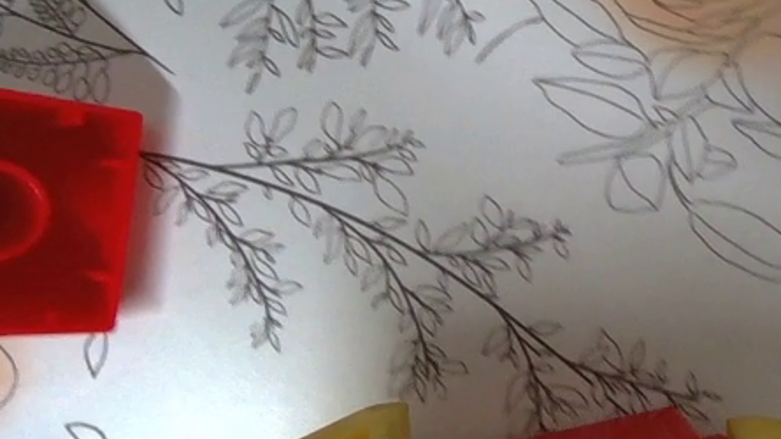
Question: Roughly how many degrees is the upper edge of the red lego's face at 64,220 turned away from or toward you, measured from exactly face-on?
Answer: 3° toward

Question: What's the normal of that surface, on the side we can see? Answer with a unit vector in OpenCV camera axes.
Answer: (0.48, 0.06, -0.88)

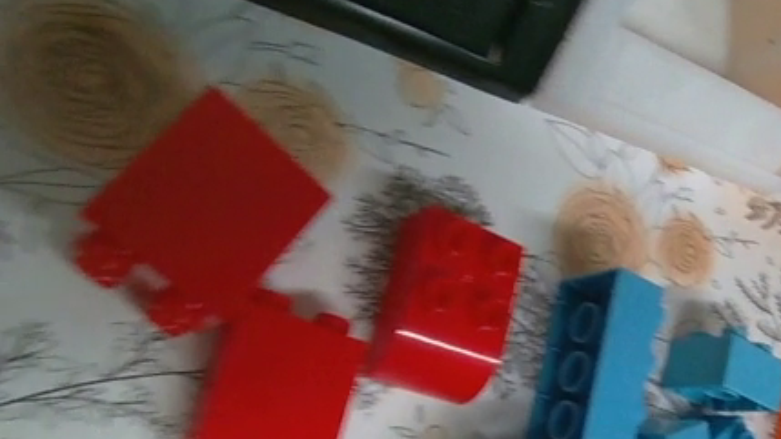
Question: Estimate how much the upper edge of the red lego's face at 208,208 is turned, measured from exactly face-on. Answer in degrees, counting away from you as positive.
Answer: 13

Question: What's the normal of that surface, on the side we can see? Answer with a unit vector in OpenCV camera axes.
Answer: (0.37, -0.21, -0.91)

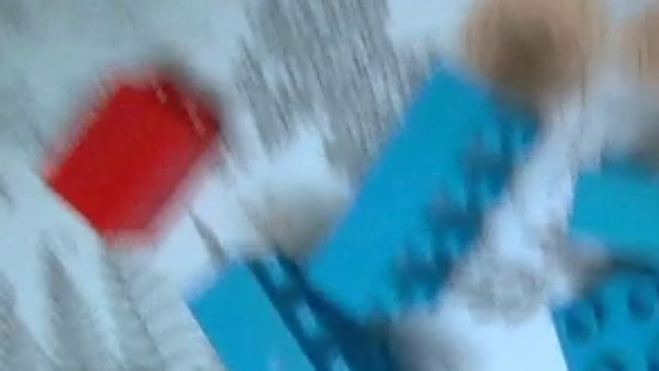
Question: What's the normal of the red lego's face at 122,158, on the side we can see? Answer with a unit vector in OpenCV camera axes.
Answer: (-0.51, -0.09, -0.86)

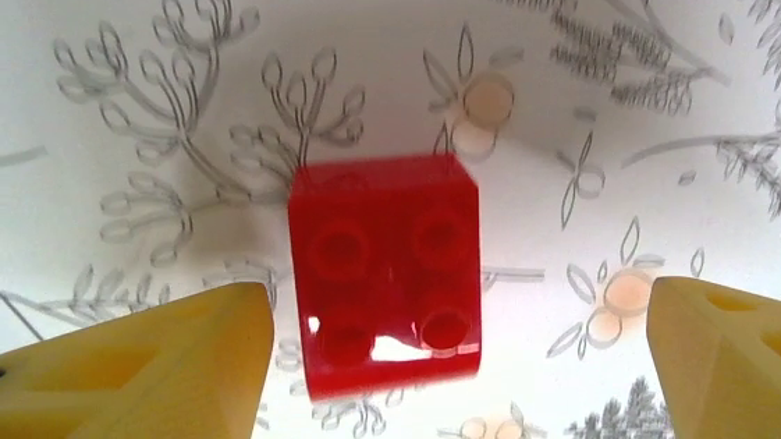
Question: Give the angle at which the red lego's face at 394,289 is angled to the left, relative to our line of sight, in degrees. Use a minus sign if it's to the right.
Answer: -5

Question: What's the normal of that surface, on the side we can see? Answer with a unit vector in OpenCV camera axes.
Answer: (0.06, 0.36, -0.93)

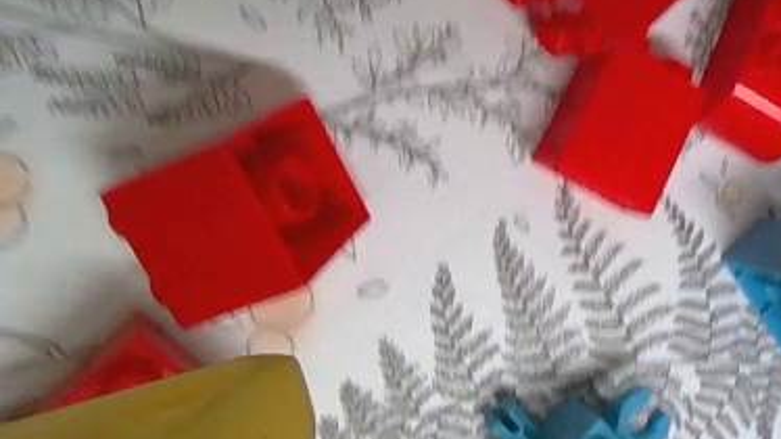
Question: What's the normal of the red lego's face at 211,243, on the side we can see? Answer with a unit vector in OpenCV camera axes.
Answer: (-0.35, 0.40, -0.85)

